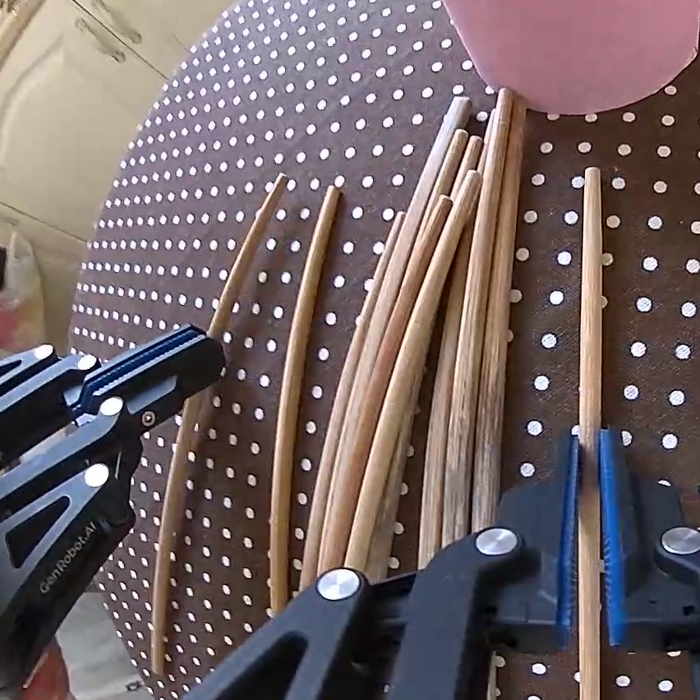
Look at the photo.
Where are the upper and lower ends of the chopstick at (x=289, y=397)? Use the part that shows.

(x=334, y=185) and (x=280, y=613)

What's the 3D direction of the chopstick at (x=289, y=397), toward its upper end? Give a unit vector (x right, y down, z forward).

(0.17, -0.98, 0.08)

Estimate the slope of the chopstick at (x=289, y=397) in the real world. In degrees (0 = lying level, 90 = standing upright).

1 degree

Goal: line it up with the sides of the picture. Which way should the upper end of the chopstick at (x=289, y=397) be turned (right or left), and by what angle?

turn it left by 7 degrees

